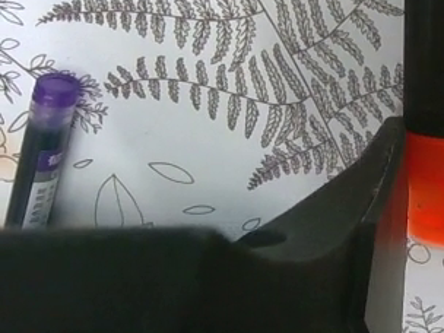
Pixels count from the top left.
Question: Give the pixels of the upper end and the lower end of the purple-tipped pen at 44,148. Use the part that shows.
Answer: 63,72 and 24,228

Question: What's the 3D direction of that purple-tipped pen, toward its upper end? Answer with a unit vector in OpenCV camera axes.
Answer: x=0.24, y=-0.79, z=-0.57

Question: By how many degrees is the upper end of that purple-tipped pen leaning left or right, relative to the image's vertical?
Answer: Right by 14 degrees

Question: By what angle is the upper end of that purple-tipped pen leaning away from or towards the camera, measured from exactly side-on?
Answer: Towards the camera by 36 degrees

